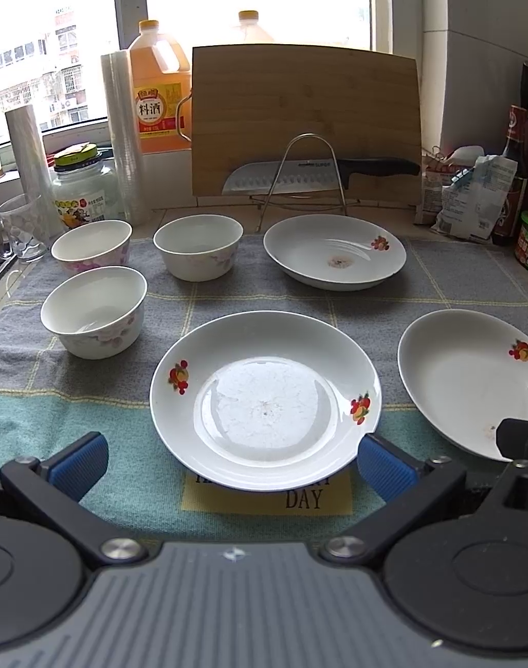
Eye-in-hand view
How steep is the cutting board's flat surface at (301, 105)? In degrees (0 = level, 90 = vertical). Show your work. Normal (right, down, forward): x=0.00, y=0.32, z=-0.95
Up: x=0.00, y=-0.76, z=-0.65
Result: 68 degrees
